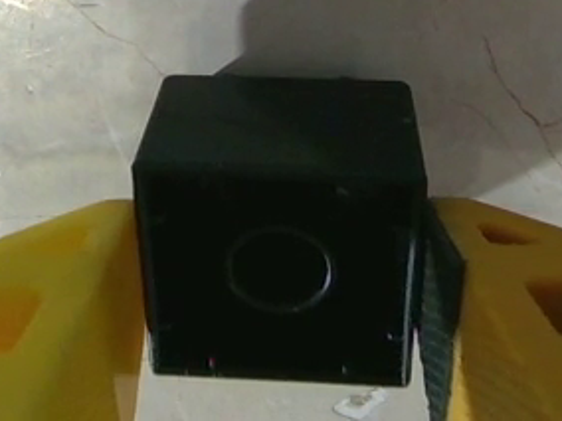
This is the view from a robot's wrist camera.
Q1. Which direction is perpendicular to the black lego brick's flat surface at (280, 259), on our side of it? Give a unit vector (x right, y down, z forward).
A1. [-0.06, 0.58, -0.81]

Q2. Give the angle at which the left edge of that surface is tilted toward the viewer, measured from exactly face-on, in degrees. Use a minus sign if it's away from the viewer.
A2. -5

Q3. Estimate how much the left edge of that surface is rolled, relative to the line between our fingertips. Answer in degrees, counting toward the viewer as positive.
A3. -4

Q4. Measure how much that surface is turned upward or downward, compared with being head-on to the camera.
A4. downward by 39°

